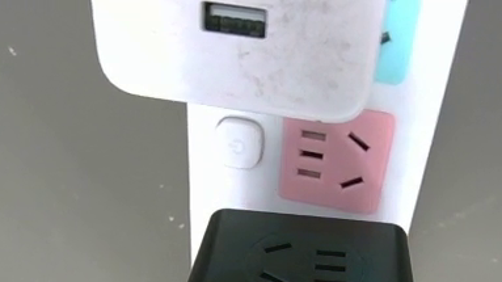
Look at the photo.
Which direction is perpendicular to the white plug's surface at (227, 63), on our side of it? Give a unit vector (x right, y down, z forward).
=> (-0.21, 0.28, -0.94)
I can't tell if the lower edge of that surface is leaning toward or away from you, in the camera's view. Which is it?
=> Away from me.
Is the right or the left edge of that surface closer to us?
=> The right edge.
